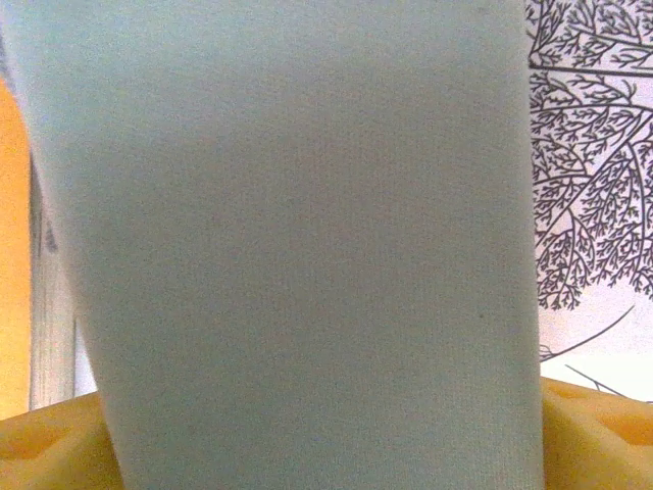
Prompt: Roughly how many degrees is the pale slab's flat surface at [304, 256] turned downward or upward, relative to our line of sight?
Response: down by 11 deg

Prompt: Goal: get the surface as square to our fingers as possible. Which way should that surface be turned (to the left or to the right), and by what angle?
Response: turn it left by 4 deg

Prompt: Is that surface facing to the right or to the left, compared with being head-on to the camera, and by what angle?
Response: 0 deg

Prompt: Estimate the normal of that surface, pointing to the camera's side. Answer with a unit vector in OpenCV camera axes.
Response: (0.06, 0.15, -0.99)

